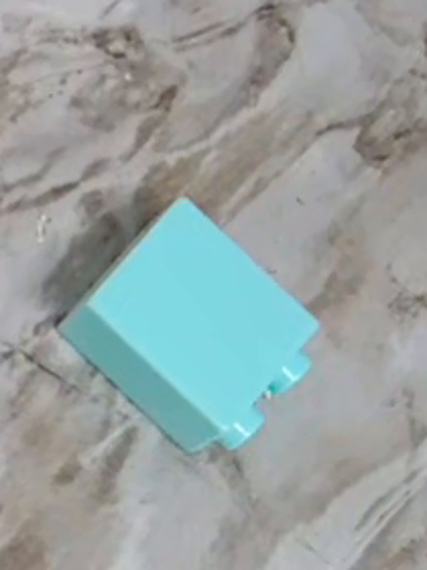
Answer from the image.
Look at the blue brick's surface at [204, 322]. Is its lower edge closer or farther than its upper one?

closer

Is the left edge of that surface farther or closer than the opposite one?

closer

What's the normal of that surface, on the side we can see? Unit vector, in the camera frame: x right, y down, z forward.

[0.44, -0.26, -0.86]

